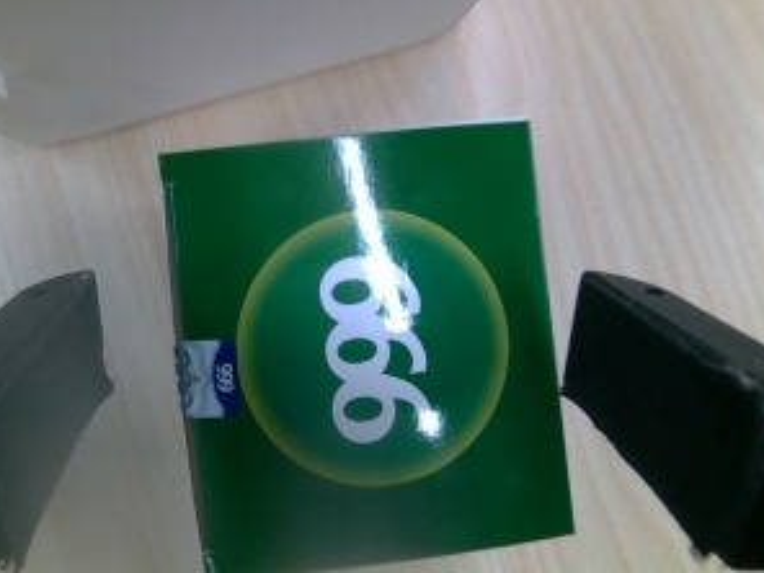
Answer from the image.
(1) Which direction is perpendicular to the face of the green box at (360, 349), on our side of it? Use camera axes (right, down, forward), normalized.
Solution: [0.19, 0.03, -0.98]
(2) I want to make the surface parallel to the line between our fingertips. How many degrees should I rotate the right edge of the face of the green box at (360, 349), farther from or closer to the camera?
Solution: Turn it 1° closer to the camera.
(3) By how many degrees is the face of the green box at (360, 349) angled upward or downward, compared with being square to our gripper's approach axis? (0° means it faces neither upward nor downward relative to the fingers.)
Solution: 18° up.
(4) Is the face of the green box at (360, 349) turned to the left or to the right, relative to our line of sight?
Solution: Right.
